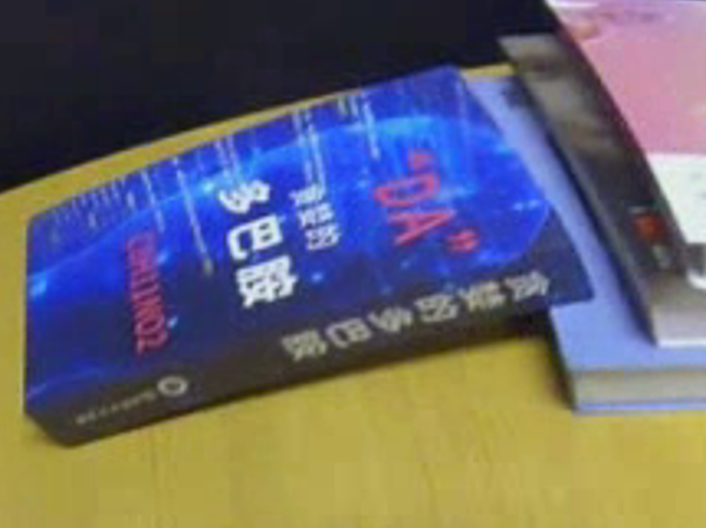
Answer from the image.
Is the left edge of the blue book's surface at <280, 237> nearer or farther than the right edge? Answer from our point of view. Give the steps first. Normal (right, down, forward): x=-0.39, y=-0.65, z=-0.65
Result: Farther.
